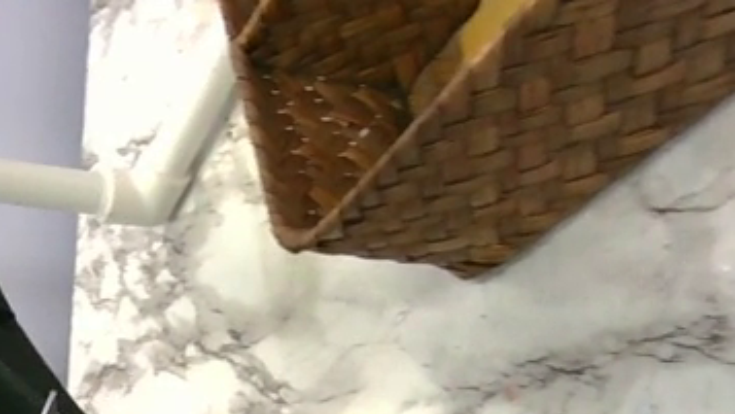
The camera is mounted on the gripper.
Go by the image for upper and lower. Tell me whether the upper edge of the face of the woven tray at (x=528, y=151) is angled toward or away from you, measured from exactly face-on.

toward me

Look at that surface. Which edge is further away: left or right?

the right edge

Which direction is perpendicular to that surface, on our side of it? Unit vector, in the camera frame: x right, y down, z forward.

[0.23, 0.80, -0.55]

